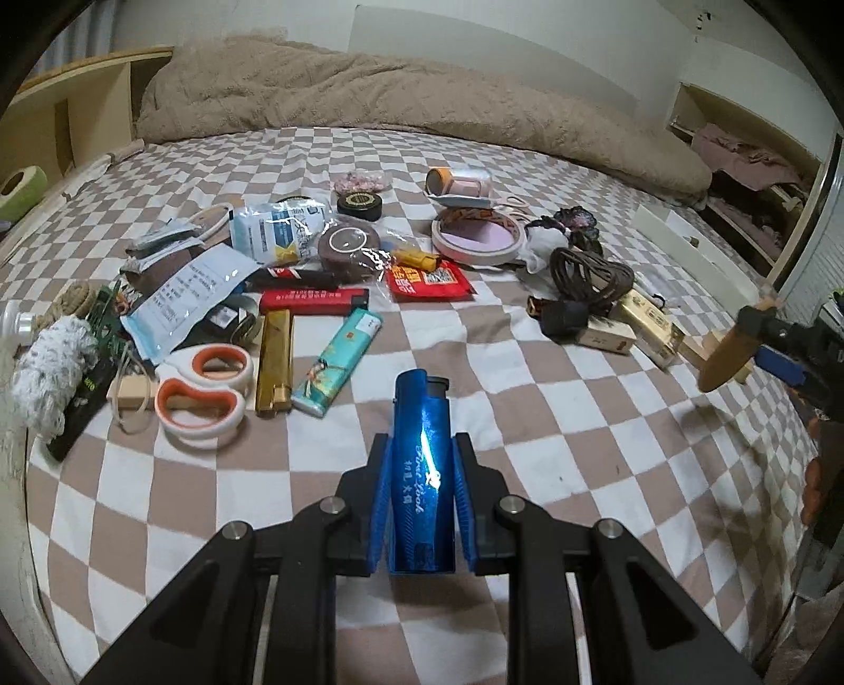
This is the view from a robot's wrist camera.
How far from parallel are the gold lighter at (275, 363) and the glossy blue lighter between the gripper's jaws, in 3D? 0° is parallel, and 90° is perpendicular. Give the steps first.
Ends: lower (271, 418); upper (281, 309)
Axis, upper to lower (right, down, forward): (0.23, 0.70, -0.67)
Other ends: upper (422, 369); lower (420, 573)
Other axis, lower to upper: (0.00, -0.79, 0.61)
Result: 15°
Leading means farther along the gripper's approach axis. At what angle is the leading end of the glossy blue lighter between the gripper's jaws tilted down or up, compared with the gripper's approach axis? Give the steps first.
Ends: upper (422, 369); lower (420, 573)
Axis, lower to upper (right, down, forward): (0.00, -0.79, 0.61)
Fingers: (-0.02, -0.21, 0.98)
Result: 40° up
